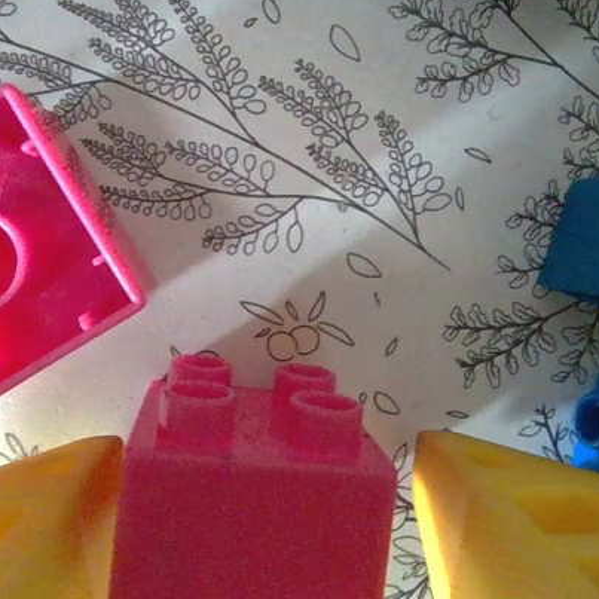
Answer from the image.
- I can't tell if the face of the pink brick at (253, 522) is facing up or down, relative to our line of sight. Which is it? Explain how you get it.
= Normal (right, down, forward): [0.11, 0.12, -0.99]
Result: down
